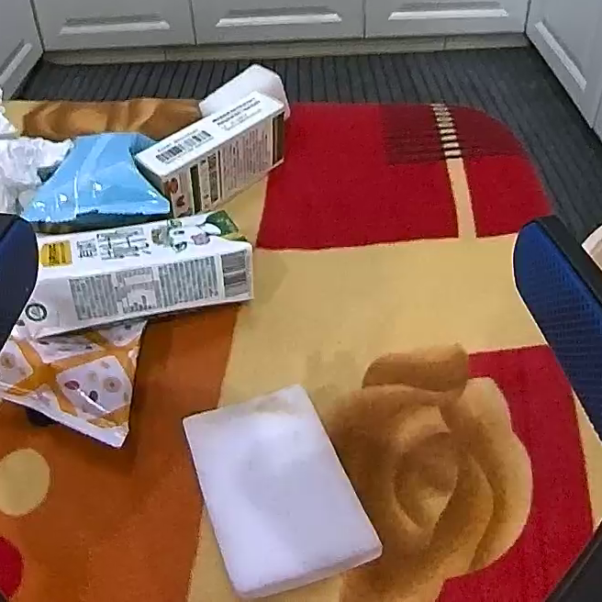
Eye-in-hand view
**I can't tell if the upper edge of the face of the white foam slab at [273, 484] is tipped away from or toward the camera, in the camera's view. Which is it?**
away from the camera

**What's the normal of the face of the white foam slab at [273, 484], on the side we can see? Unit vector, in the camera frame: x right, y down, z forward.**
x=-0.07, y=-0.61, z=-0.79

